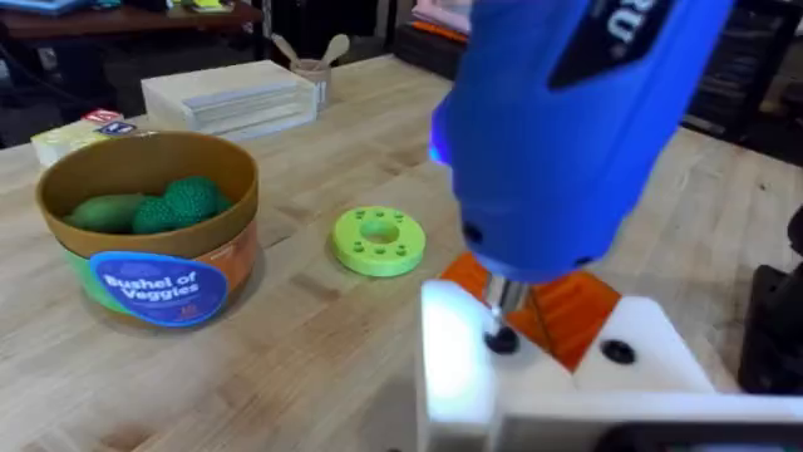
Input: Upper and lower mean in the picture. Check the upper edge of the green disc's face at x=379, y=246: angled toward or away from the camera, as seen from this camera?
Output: Away.
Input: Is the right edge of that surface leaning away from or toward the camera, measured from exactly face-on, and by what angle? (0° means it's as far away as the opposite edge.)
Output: Away by 7 degrees.
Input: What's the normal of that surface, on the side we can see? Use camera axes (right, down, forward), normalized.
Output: x=0.11, y=-0.78, z=-0.61
